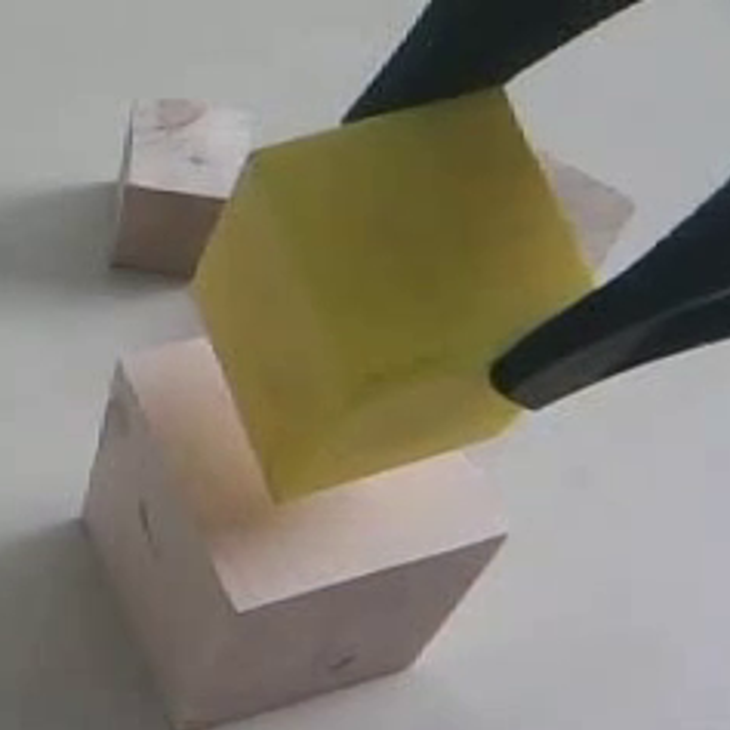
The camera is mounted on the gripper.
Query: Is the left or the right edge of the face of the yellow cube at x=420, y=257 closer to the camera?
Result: left
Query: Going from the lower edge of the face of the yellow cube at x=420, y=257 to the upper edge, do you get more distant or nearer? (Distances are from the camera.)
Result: more distant
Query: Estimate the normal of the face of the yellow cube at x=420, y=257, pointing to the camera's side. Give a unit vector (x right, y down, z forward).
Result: [0.21, -0.25, -0.95]
